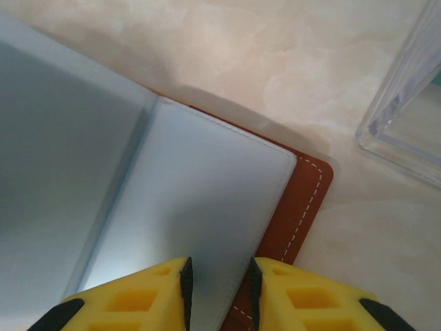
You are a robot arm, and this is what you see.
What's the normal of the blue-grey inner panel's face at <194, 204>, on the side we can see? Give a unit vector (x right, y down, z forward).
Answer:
[-0.18, -0.02, -0.98]
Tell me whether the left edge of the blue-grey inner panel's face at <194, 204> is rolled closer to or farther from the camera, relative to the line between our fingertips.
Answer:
Farther
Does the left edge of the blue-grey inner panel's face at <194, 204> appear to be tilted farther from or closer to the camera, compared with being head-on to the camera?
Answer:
Farther
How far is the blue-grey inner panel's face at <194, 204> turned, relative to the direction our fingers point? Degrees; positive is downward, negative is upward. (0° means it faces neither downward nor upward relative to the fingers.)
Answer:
-26
